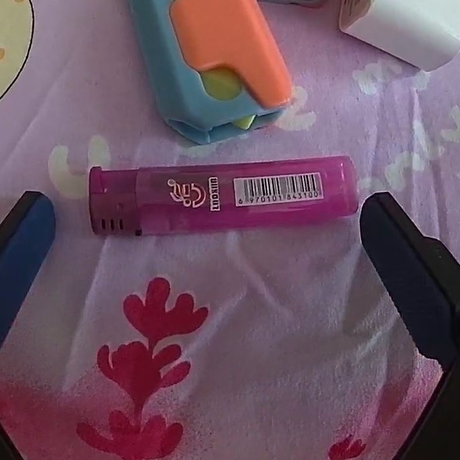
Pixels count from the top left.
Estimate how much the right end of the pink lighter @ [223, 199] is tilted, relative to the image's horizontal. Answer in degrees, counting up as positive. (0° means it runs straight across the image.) 3
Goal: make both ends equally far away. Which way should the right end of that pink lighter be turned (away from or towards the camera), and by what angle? Turn it 8 deg towards the camera.
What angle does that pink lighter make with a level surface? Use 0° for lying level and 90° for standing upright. 2 deg.
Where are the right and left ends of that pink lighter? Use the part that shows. [357, 186] and [89, 202]
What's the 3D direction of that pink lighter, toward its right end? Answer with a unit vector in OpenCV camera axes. [0.99, -0.07, 0.13]
